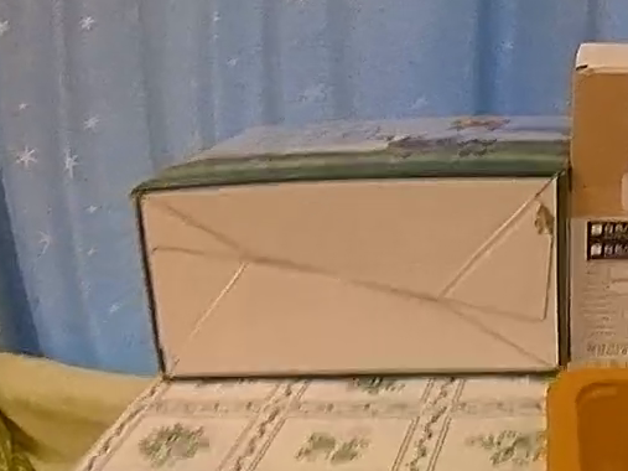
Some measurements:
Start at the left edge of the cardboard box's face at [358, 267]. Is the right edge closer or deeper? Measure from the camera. Closer.
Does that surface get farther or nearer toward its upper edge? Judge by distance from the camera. Nearer.
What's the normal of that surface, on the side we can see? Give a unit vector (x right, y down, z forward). [-0.31, 0.23, -0.92]
